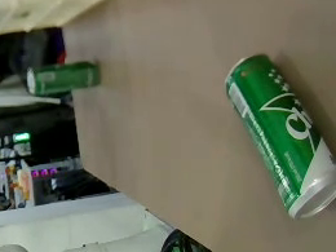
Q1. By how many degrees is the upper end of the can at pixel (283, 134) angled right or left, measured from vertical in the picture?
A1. 28° left

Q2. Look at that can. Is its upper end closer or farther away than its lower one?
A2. Farther away

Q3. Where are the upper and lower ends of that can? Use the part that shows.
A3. (240, 61) and (319, 211)

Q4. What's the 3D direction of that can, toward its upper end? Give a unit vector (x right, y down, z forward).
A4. (-0.34, -0.76, 0.56)

